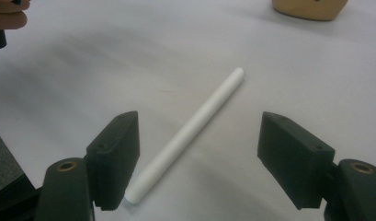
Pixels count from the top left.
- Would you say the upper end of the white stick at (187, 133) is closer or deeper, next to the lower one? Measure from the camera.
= deeper
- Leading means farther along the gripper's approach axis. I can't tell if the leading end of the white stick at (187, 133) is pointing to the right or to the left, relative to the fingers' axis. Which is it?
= to the right
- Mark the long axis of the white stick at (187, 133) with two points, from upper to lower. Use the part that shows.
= (242, 69) and (128, 200)
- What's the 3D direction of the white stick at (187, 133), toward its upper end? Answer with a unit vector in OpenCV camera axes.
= (0.62, -0.67, 0.42)
